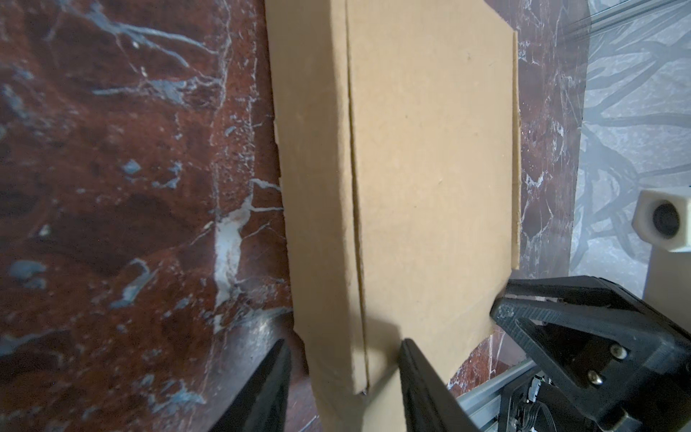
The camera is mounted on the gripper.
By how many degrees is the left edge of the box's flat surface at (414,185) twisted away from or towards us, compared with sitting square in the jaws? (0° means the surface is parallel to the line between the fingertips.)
Towards by 38 degrees

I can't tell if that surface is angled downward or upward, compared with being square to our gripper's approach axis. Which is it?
Up

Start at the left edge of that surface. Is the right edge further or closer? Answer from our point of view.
Further

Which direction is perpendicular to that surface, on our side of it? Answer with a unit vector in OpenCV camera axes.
x=0.63, y=0.07, z=-0.77

